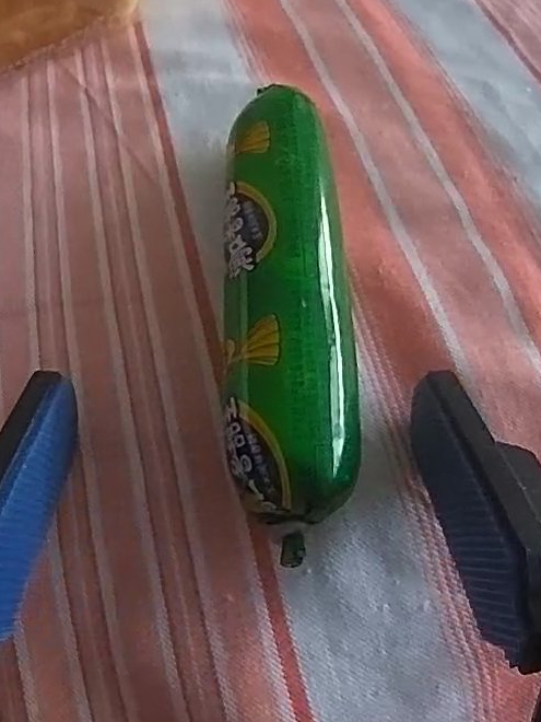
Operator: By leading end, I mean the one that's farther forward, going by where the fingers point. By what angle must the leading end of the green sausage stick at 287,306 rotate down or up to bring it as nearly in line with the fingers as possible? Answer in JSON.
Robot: {"turn": "down", "degrees": 39}
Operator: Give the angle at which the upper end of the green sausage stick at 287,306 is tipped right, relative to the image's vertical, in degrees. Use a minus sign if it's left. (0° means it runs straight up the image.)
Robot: -3
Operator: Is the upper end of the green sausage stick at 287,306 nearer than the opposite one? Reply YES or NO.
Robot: NO
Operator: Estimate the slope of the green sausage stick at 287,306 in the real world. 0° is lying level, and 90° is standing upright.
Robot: 2°
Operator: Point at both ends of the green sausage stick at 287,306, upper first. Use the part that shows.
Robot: 274,85 and 297,526
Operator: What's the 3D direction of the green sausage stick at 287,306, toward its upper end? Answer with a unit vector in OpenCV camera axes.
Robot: [-0.03, -0.92, 0.39]
